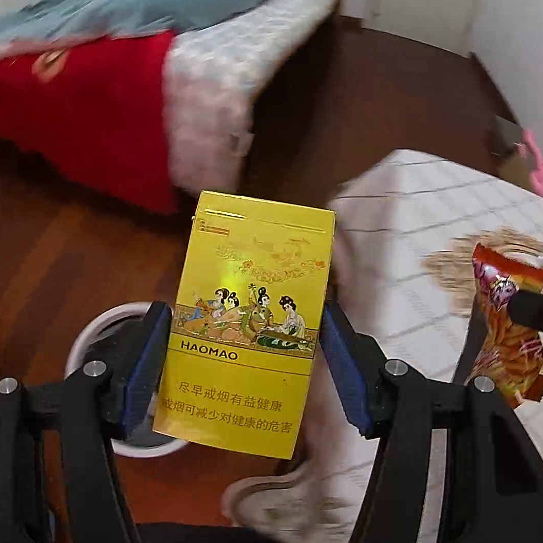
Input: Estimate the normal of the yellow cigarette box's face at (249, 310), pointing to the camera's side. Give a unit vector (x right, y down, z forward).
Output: [-0.01, -0.21, -0.98]
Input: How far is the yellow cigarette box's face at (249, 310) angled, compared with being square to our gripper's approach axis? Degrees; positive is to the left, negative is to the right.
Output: 7
